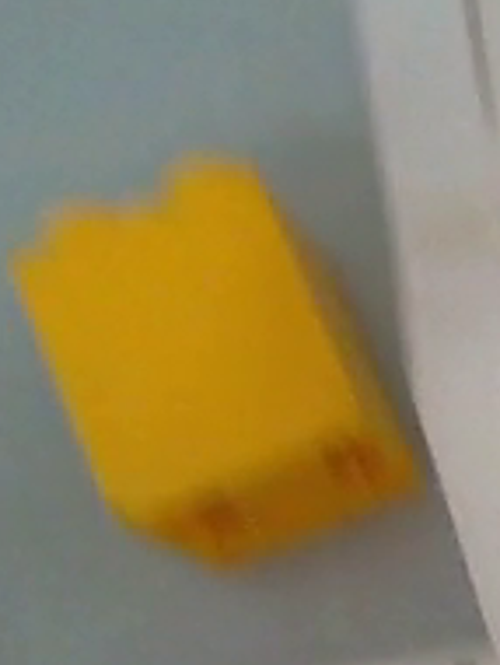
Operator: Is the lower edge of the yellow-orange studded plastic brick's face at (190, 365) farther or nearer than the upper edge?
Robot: Nearer
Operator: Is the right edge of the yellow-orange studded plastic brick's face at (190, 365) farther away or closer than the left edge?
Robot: Closer
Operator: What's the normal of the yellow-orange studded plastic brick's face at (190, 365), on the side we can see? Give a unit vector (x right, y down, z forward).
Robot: [-0.29, -0.33, -0.90]
